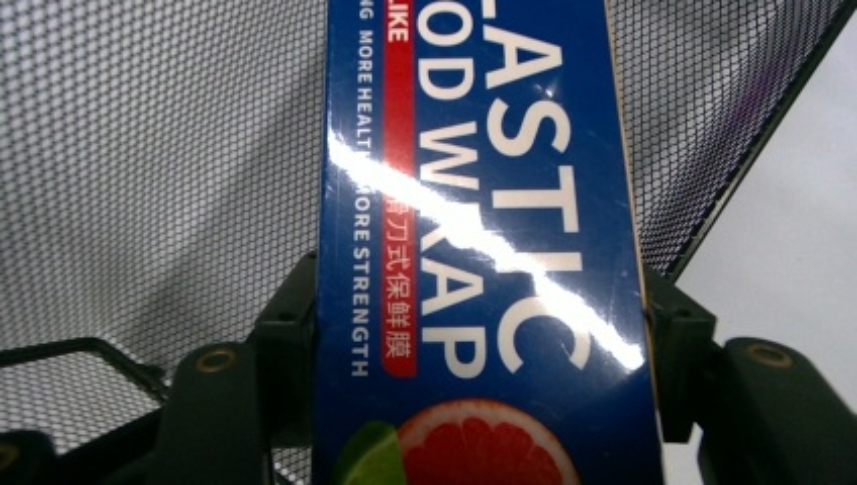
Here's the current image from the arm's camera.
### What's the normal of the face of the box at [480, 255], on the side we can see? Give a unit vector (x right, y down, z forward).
[-0.02, -0.22, -0.98]

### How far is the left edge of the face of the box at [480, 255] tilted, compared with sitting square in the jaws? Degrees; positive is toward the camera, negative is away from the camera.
-1

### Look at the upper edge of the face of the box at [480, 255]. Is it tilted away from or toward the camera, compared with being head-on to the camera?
Away from the camera.

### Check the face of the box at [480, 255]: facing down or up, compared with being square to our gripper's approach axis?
Up.

